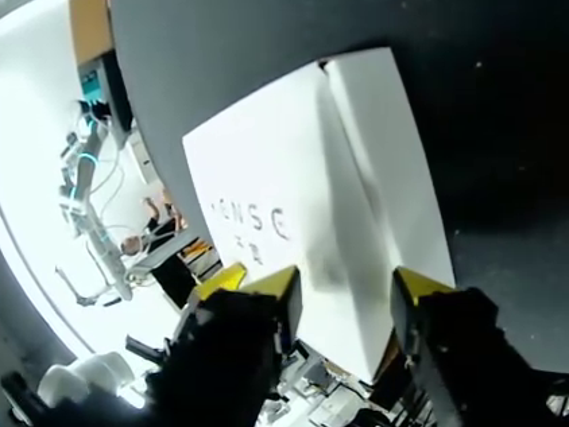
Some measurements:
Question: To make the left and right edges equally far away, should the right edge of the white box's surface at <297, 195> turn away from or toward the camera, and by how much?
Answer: turn it 55 degrees away from the camera

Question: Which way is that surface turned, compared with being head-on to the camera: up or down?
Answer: down

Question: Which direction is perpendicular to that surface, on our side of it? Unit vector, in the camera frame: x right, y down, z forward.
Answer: [-0.81, 0.32, -0.50]

